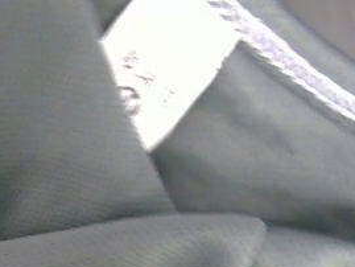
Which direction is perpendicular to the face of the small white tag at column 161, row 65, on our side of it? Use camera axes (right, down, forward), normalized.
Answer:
x=0.16, y=0.11, z=-0.98
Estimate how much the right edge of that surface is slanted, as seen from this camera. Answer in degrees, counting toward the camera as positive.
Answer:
-7
